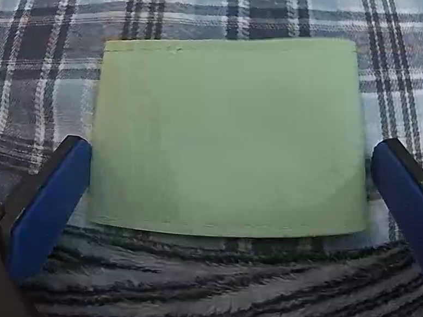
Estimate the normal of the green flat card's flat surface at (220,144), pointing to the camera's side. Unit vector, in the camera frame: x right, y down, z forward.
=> x=-0.13, y=-0.10, z=-0.99
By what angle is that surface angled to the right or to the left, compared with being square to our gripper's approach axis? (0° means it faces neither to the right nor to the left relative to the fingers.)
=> To the left by 6 degrees
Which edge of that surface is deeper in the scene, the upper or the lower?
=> The upper edge
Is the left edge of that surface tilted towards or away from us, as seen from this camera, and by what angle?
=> Away from us by 6 degrees
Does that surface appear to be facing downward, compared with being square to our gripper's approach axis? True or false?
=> False
